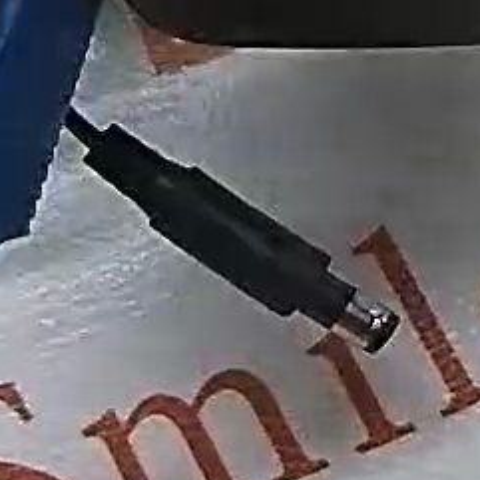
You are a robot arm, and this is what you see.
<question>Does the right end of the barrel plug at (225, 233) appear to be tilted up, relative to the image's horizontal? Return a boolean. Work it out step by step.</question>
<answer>Ends: right (390, 339); left (68, 116)
Result: false</answer>
